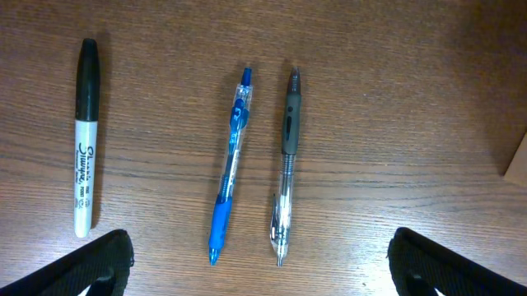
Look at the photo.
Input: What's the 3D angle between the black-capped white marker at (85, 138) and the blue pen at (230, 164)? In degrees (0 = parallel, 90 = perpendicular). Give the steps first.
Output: Ends: upper (91, 39); lower (81, 236)
Axis, lower to upper (right, down, forward): (0.18, -0.96, -0.20)
Other ends: upper (248, 68); lower (212, 265)
Other axis, lower to upper: (0.20, -0.96, -0.22)
Result: 1°
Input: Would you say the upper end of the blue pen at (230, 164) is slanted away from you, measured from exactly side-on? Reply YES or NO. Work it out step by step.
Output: Ends: upper (248, 68); lower (212, 265)
Axis, lower to upper (right, down, forward): (0.20, -0.96, -0.22)
Result: NO
